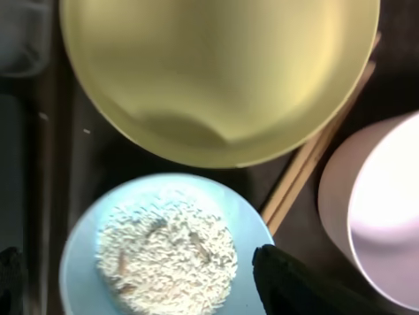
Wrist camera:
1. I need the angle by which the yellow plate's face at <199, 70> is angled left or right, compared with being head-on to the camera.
right by 12°
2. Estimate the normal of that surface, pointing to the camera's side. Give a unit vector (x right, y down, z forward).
[0.24, 0.11, -0.96]
